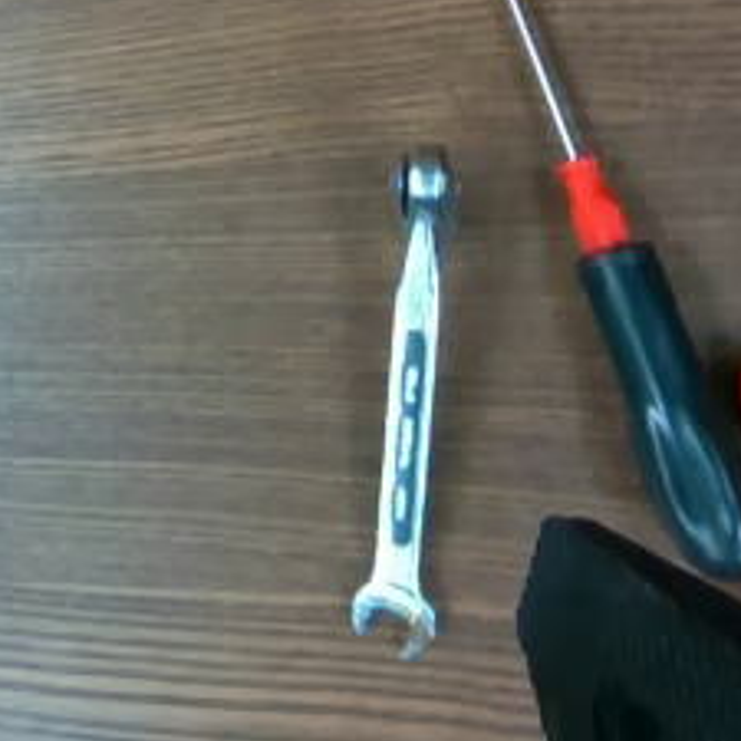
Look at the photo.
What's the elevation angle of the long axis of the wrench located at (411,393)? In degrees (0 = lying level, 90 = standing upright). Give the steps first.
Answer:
Ends: upper (432,149); lower (388,653)
Axis, lower to upper (right, down, forward): x=0.10, y=-0.94, z=-0.33
Up: x=-0.07, y=0.07, z=-0.99
Result: 15 degrees
